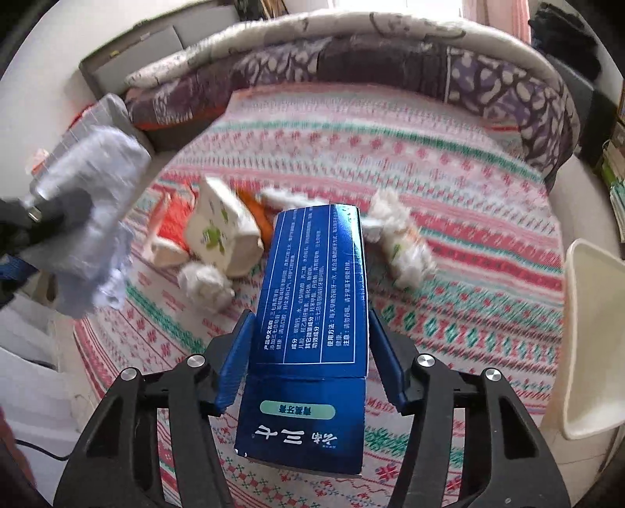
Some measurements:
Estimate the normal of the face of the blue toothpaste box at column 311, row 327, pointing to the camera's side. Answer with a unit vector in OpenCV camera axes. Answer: (-0.25, -0.64, -0.73)
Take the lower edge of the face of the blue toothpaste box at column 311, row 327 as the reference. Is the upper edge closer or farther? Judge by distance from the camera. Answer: farther
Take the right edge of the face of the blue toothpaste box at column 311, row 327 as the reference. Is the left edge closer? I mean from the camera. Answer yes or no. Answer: no
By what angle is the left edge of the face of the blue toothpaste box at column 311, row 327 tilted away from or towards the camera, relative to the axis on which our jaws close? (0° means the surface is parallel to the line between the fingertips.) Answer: 15 degrees away from the camera
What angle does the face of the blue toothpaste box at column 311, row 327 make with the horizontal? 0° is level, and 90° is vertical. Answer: 12 degrees
